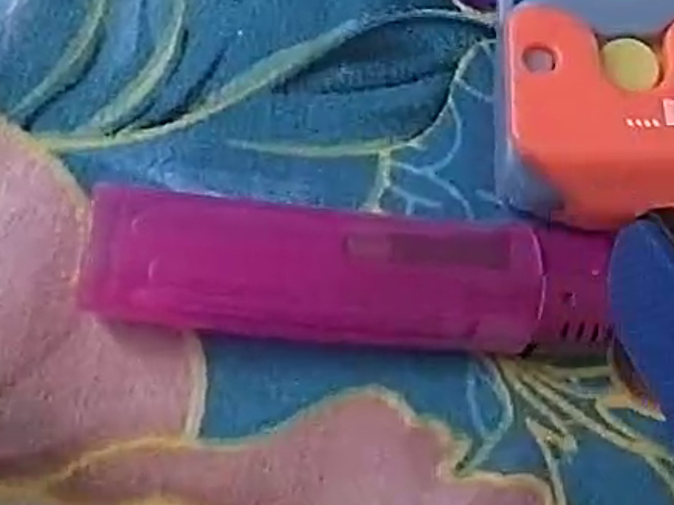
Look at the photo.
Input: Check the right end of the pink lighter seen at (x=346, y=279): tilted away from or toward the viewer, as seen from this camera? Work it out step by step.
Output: Ends: right (x=610, y=291); left (x=83, y=249)
Axis, left to right (right, down, forward): [0.98, 0.09, 0.15]
Result: away
